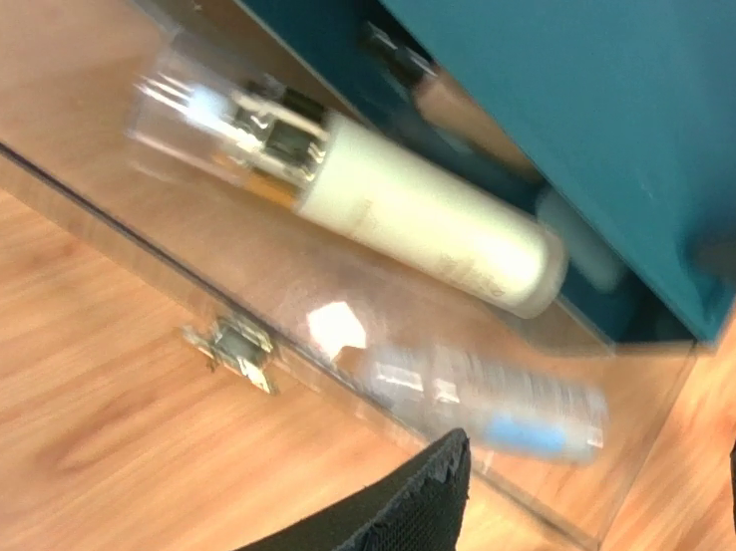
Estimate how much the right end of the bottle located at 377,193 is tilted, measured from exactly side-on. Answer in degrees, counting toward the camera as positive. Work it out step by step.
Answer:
Ends: right 562,281; left 140,80
Axis, left to right (right, down, forward): [0.92, 0.38, 0.12]
Result: -5
